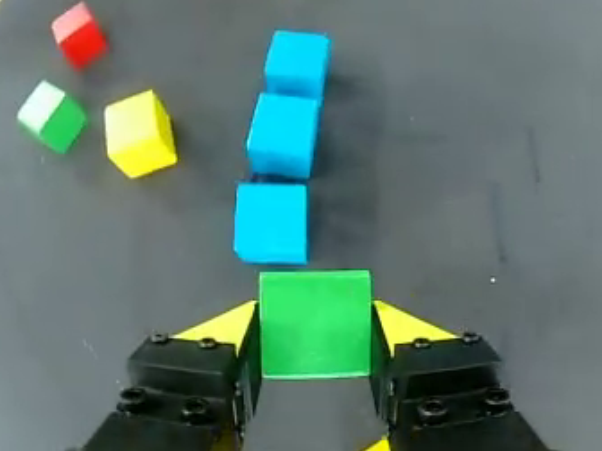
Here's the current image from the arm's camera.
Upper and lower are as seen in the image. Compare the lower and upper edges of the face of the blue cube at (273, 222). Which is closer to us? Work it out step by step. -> Normal (right, down, forward): x=-0.03, y=-0.25, z=-0.97
Result: Lower.
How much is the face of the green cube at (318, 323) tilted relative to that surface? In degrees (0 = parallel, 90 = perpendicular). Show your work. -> Normal (right, down, forward): x=-0.01, y=-0.22, z=-0.98
Other normal: x=-0.03, y=-0.25, z=-0.97
Result: 2°.
